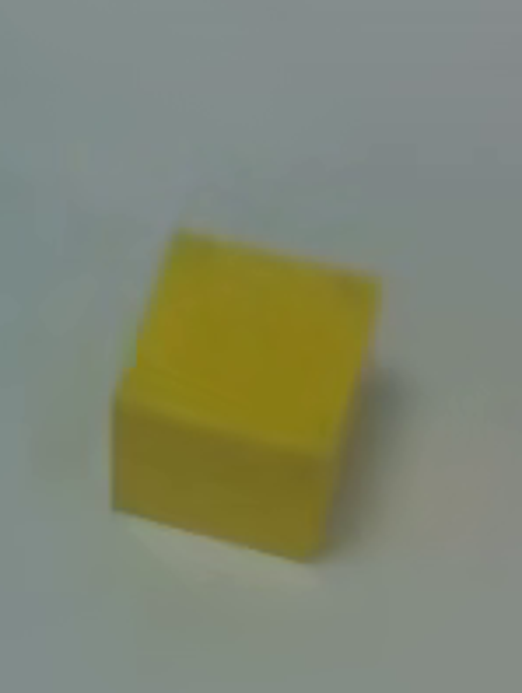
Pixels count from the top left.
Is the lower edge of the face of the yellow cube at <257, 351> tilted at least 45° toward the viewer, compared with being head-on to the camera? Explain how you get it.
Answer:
Normal (right, down, forward): x=0.07, y=-0.58, z=-0.81
Result: No.
